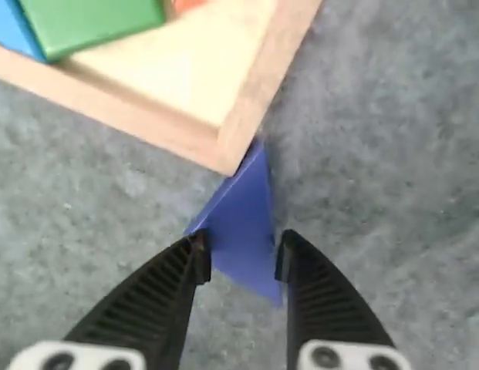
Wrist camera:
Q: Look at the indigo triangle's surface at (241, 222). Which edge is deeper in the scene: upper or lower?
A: The lower edge
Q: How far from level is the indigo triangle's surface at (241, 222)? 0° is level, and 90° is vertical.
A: 0°
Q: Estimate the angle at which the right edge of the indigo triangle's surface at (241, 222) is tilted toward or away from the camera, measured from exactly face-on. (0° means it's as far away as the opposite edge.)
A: 1° away from the camera
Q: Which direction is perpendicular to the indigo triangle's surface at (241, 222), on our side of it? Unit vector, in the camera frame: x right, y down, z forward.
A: [0.01, 0.42, -0.91]
